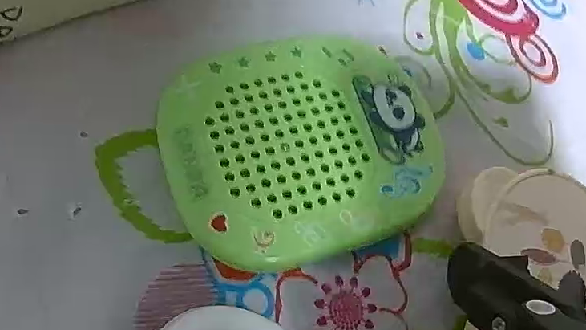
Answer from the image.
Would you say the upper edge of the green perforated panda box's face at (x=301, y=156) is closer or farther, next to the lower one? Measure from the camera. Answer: Farther.
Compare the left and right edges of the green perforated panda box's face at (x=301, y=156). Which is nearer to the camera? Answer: The left edge.
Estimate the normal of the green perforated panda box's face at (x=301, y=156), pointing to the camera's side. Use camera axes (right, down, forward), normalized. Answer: (0.22, -0.41, -0.89)
